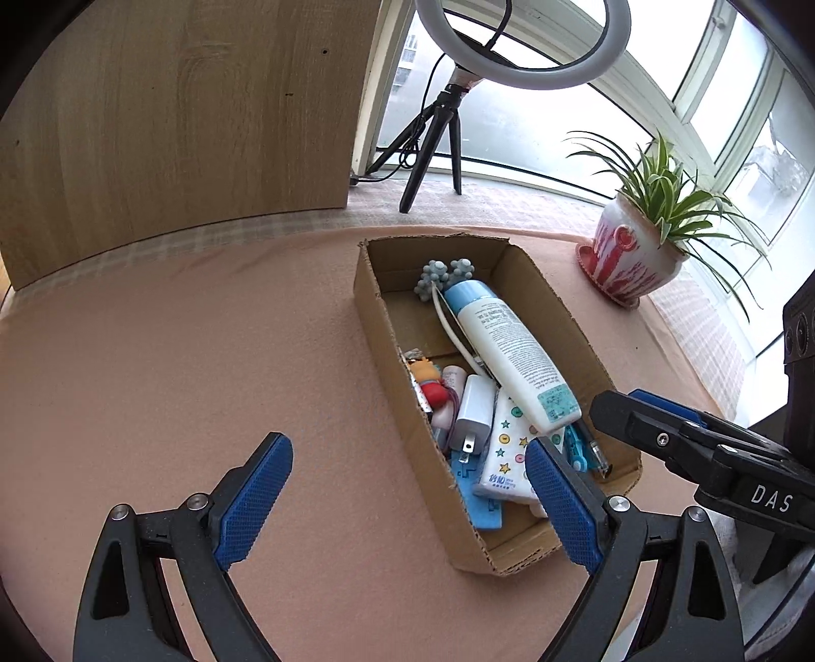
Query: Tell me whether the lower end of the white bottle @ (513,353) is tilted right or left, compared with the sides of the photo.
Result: right
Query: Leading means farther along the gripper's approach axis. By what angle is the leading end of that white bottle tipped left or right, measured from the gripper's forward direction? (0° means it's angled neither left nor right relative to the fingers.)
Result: left by 24°
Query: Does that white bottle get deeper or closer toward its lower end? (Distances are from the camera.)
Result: closer
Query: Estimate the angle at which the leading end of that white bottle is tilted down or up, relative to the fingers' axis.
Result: up by 33°
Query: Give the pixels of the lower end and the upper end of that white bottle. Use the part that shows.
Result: (564,428) and (457,281)
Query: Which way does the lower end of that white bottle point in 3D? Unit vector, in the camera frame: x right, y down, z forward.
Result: x=0.35, y=0.67, z=-0.66
